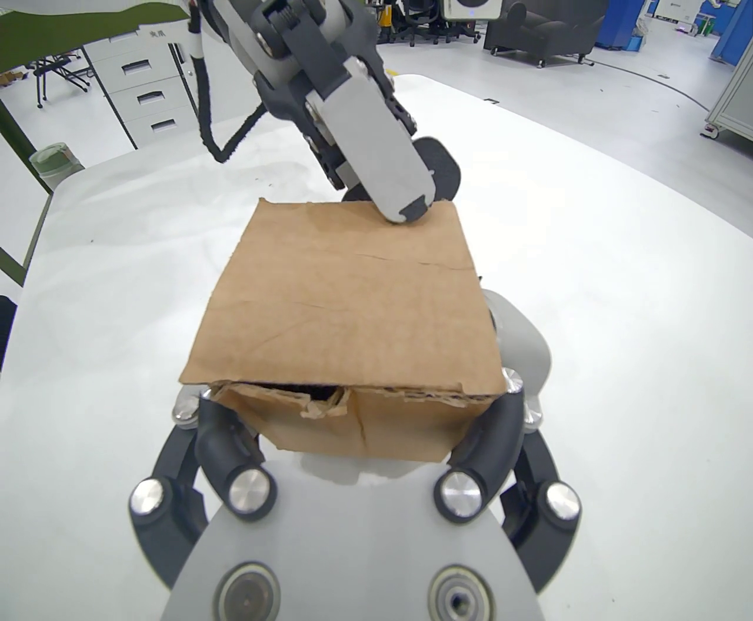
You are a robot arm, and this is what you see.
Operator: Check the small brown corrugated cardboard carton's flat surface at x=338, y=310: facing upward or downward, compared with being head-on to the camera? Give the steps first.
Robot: Normal (right, down, forward): [0.01, -0.52, -0.85]
Result: upward
